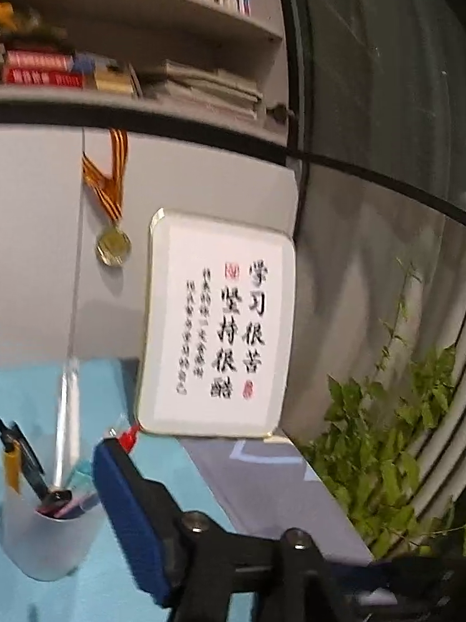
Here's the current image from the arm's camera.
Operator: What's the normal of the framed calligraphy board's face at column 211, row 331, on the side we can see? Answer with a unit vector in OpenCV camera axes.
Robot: [0.44, 0.00, -0.90]
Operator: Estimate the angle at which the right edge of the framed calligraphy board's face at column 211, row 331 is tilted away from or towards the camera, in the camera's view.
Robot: away by 23 degrees
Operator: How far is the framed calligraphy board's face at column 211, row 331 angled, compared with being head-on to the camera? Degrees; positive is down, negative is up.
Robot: 3
